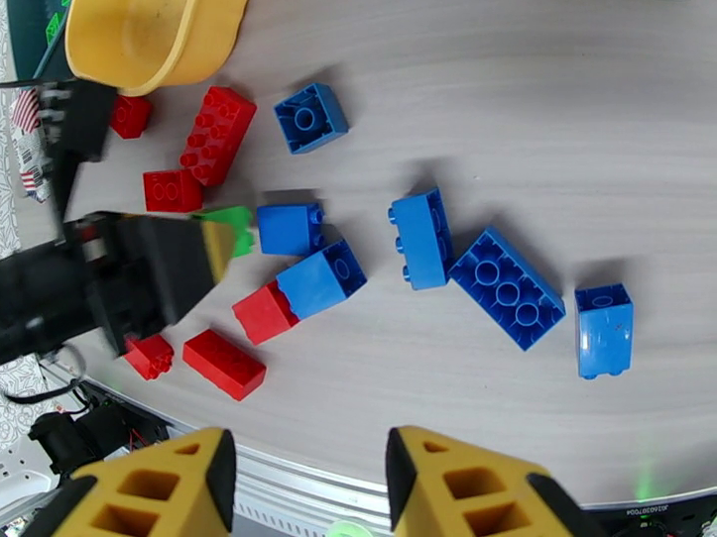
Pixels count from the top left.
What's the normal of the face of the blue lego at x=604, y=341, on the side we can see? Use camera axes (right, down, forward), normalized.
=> (-0.37, 0.27, -0.89)
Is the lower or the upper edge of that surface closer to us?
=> the upper edge
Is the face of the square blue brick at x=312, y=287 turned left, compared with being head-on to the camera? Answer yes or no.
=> yes
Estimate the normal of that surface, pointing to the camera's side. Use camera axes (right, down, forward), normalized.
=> (-0.40, 0.27, -0.88)
